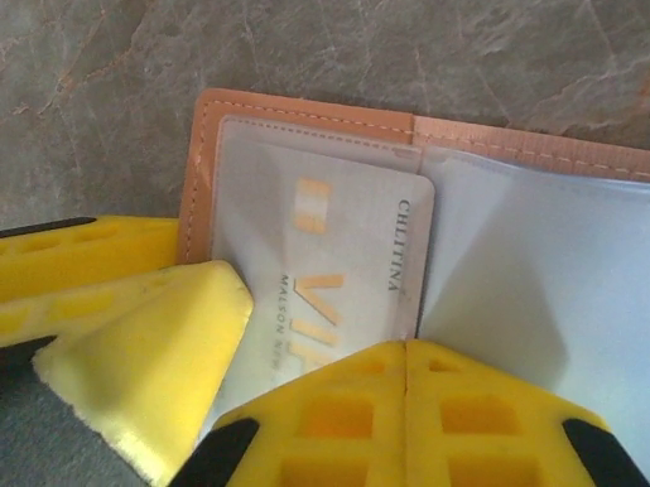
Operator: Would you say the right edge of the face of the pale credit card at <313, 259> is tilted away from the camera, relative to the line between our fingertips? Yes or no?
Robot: No
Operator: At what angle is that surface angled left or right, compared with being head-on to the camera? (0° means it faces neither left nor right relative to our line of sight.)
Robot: 42° left
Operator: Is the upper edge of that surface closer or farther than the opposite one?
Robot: Closer
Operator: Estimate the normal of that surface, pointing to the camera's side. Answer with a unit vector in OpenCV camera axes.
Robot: (-0.64, 0.13, -0.75)
